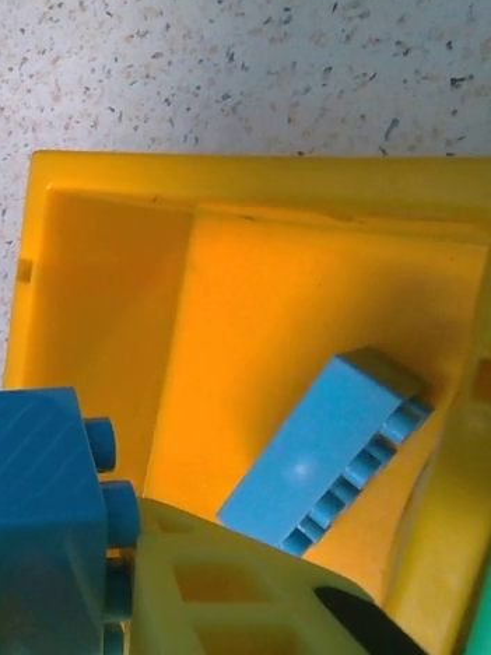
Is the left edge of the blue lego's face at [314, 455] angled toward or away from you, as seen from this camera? away from me
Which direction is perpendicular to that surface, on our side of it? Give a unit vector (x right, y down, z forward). [-0.44, 0.02, -0.90]
